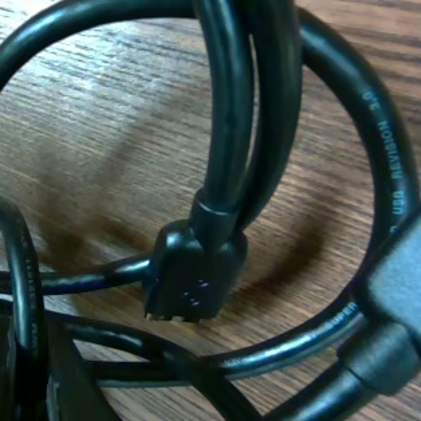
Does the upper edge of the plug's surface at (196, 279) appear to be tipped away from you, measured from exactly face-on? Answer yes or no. No
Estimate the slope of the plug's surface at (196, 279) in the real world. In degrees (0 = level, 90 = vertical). 38 deg
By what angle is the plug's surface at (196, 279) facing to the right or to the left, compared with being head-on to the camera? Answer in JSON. {"direction": "right", "degrees": 9}
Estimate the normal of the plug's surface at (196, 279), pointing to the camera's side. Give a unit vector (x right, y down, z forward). [0.14, 0.67, -0.73]
